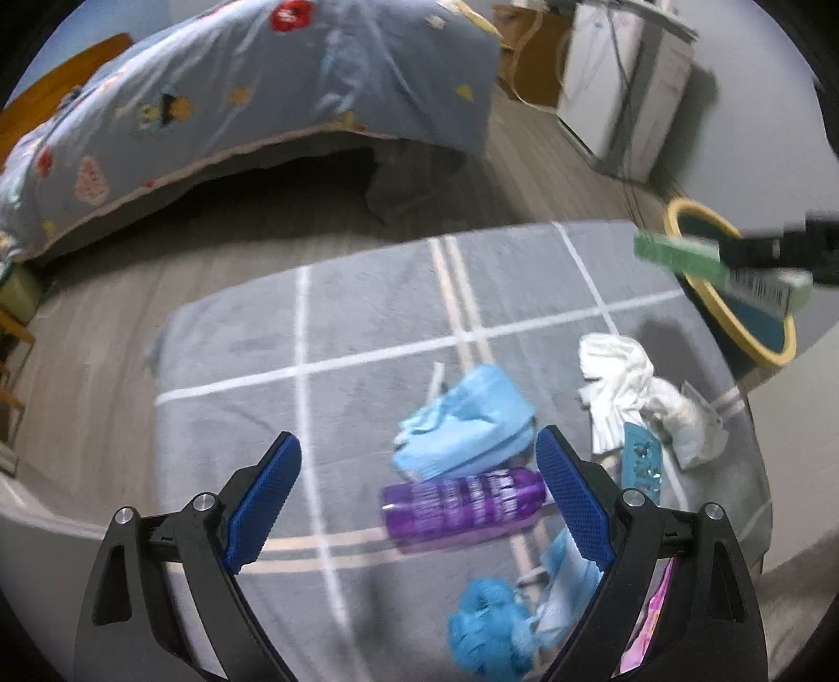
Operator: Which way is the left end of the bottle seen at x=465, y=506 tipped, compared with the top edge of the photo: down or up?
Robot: down
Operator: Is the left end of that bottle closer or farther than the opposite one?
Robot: closer
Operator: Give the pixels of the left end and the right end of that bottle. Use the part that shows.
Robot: x=383, y=516 and x=545, y=489
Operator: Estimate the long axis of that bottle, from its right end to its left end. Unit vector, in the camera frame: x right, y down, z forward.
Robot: x=-0.99, y=0.10, z=-0.08
